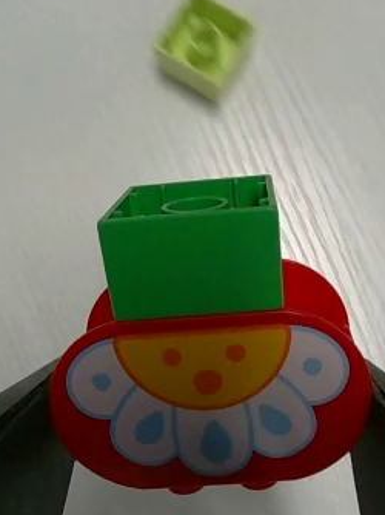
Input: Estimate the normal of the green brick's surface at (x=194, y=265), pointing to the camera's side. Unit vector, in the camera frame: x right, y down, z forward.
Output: [-0.07, 0.35, -0.94]
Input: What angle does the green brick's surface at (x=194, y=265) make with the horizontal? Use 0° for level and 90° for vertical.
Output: 29 deg.
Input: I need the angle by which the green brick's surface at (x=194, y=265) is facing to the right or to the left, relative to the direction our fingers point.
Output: 0 deg.
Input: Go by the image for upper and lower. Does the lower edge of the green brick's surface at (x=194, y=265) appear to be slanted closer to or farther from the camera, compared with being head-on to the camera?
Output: Farther from the camera.
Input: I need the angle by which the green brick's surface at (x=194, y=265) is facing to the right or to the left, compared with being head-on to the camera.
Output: 4 deg to the left.
